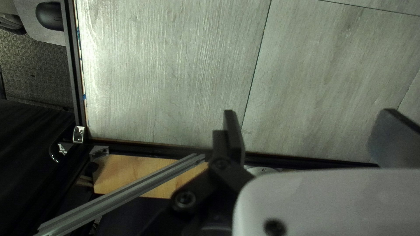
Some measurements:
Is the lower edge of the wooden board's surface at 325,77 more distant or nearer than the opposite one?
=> more distant
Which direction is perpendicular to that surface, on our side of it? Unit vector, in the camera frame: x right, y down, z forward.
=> [0.04, 0.46, -0.89]
